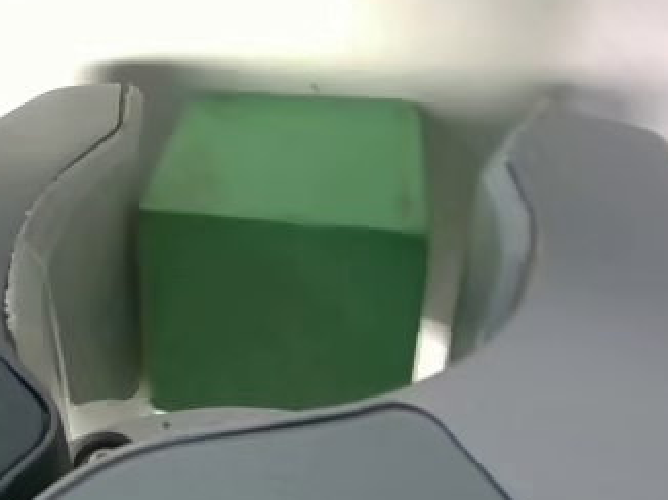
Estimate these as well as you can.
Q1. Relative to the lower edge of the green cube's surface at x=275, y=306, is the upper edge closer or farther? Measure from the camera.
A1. Closer

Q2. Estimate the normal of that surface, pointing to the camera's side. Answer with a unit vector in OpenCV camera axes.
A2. (-0.01, 0.48, -0.88)

